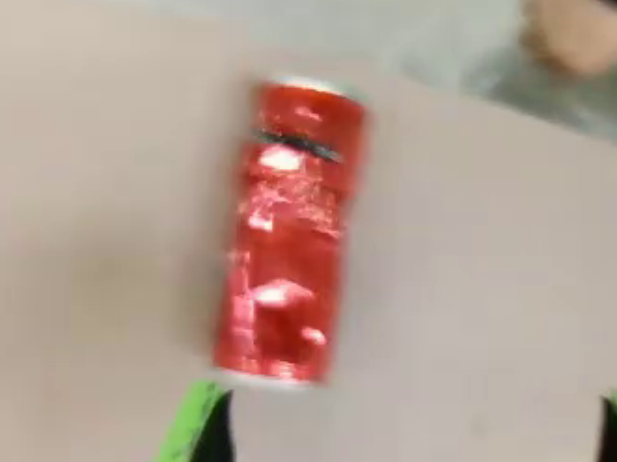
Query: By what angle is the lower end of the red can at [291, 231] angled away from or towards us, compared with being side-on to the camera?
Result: towards us by 7 degrees
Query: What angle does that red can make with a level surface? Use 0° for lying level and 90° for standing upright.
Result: 3 degrees
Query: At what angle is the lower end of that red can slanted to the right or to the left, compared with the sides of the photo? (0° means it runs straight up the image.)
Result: to the left by 9 degrees
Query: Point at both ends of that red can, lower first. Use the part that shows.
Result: [270, 382] and [315, 80]
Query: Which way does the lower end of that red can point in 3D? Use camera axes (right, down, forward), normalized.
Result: [-0.14, 0.98, -0.11]
